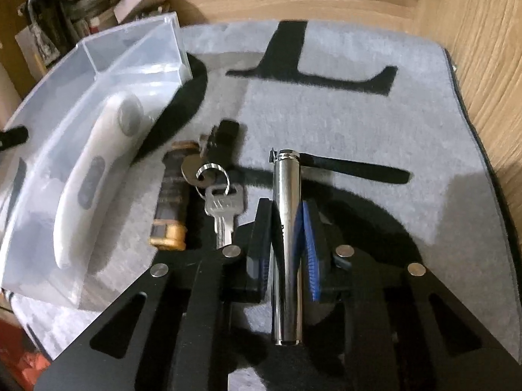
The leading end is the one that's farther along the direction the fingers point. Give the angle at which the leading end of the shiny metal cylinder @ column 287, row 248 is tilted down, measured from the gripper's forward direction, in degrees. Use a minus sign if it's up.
-42
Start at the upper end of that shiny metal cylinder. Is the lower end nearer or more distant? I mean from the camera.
nearer
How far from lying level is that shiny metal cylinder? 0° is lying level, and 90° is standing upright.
6 deg
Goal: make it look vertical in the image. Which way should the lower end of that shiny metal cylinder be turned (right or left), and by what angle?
0 deg
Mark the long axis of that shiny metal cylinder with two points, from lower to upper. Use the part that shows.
column 286, row 344 and column 287, row 150
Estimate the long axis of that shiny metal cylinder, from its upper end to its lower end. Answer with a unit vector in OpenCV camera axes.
x=-0.05, y=0.93, z=-0.37
